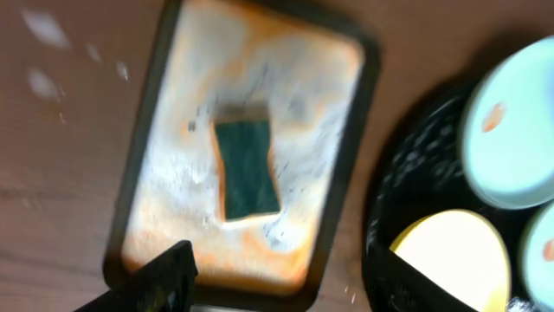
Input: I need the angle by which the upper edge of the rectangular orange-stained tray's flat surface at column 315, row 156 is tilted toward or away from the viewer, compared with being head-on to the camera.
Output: toward by 7°
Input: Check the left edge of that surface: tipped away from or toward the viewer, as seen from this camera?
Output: toward
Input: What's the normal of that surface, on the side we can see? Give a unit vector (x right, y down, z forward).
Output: (0.19, 0.11, -0.97)
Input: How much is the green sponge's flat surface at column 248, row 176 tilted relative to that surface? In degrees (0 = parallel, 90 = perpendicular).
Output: 3°
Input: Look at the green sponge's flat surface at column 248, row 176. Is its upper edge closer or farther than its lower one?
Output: closer
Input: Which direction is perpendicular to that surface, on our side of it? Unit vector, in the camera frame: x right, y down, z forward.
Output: (0.17, 0.15, -0.98)
